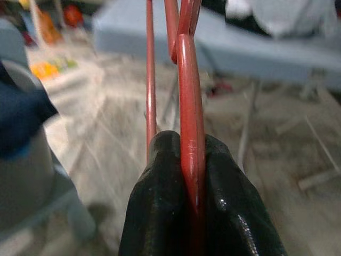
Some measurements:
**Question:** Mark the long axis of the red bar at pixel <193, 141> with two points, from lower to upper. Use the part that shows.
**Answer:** <198, 255> and <187, 33>

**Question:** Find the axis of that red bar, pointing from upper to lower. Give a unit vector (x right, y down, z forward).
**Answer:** (0.01, 0.92, -0.40)

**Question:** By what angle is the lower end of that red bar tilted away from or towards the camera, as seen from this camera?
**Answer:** Towards the camera by 25 deg

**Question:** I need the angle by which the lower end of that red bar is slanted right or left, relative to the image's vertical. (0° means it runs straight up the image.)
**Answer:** Right by 3 deg

